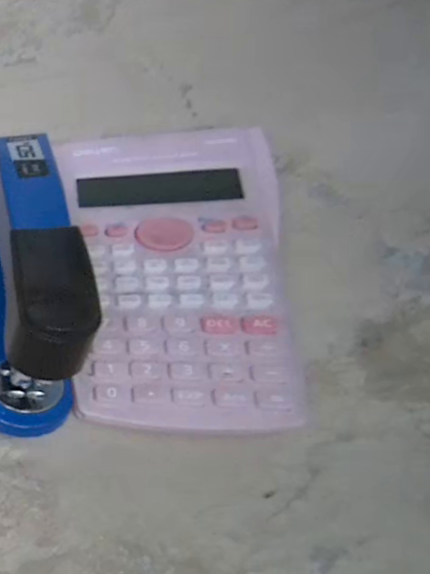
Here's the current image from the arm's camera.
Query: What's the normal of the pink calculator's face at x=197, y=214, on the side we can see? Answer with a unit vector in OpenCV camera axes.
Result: x=0.34, y=-0.58, z=-0.74
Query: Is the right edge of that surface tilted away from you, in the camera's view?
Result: Yes.
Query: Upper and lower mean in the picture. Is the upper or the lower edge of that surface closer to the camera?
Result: Lower.
